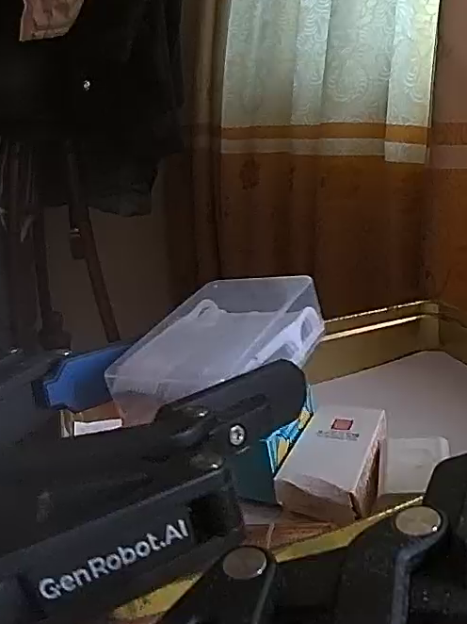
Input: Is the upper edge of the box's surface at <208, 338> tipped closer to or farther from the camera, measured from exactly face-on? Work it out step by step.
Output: Normal (right, down, forward): (-0.26, -0.90, -0.37)
Result: farther
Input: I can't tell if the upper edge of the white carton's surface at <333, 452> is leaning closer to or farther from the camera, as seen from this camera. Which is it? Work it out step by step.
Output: Normal (right, down, forward): (-0.10, -0.94, -0.34)
Result: farther
